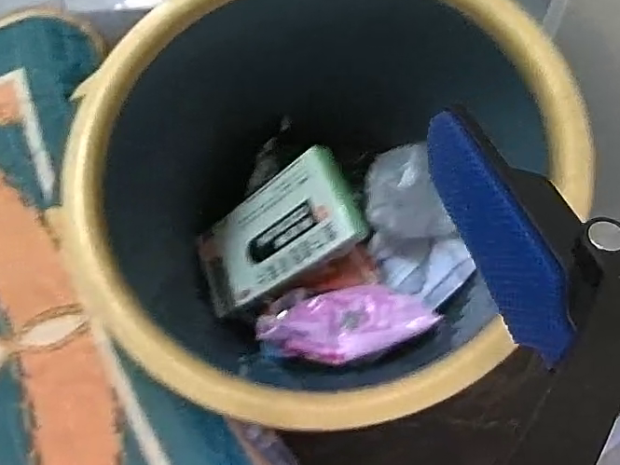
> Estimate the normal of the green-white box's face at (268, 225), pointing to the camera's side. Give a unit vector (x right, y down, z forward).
[-0.58, -0.07, -0.81]
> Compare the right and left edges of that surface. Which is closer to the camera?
right
